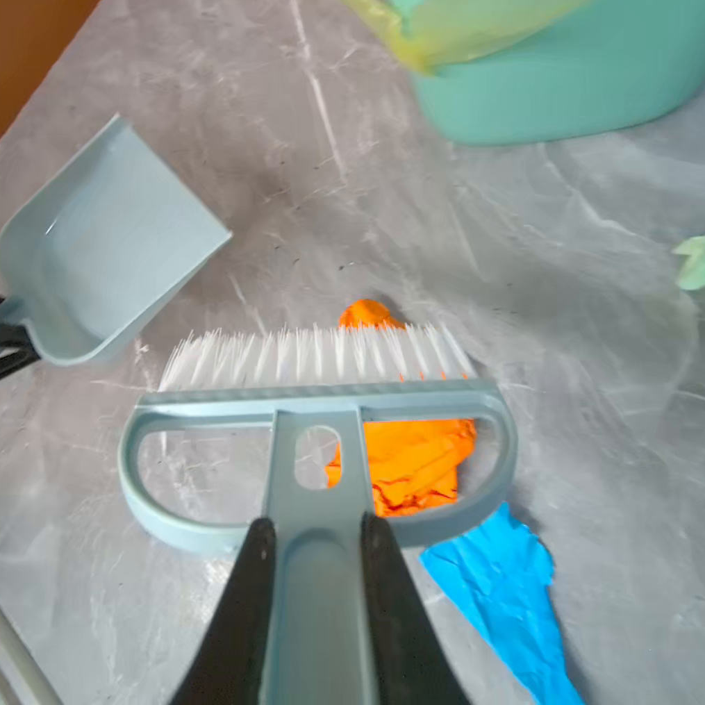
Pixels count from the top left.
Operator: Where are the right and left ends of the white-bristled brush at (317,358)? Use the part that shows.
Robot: (472,350) and (159,367)
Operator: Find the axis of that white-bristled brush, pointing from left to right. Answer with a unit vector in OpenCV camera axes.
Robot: x=0.99, y=-0.05, z=0.12
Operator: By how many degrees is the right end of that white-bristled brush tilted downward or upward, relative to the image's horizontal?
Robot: 3° up
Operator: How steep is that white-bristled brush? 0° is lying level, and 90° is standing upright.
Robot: 23°
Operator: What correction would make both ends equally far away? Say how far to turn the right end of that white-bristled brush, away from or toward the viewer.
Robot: turn it 3° toward the viewer
